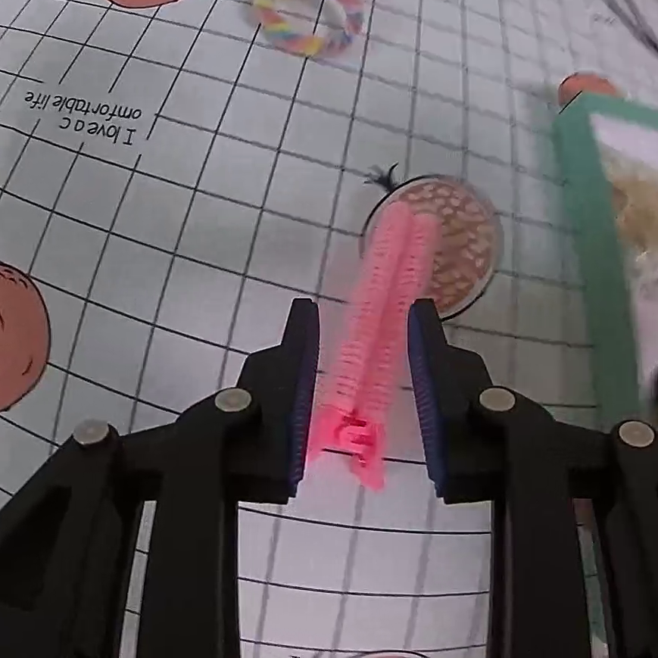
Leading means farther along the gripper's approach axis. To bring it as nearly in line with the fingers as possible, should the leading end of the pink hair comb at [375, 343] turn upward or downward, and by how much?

Turn it 40 degrees down

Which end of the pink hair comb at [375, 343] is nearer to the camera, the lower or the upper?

Lower

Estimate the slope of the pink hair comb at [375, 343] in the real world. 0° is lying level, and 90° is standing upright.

4 degrees

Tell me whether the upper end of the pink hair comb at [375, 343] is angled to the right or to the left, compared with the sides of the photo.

Right

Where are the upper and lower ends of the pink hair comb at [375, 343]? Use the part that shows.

[416, 206] and [331, 477]

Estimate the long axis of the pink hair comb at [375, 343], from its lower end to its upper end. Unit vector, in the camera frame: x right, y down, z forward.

x=0.32, y=-0.90, z=0.28

